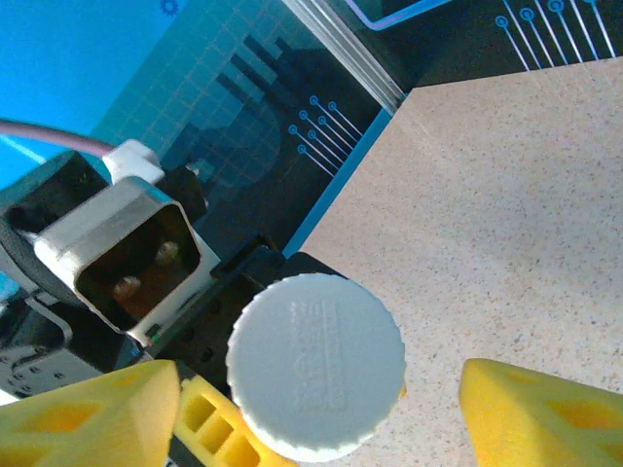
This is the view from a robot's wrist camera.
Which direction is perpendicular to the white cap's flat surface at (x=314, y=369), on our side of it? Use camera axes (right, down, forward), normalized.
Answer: [-0.01, -0.47, -0.88]
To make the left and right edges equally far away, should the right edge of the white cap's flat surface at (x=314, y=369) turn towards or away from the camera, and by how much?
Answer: 0°.
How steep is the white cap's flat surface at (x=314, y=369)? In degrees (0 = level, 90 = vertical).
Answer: 49°.
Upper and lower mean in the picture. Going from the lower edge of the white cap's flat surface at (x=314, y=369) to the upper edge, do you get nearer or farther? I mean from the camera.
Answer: Farther.
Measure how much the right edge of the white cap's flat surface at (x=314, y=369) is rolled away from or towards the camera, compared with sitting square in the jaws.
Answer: Away from the camera by 1°.
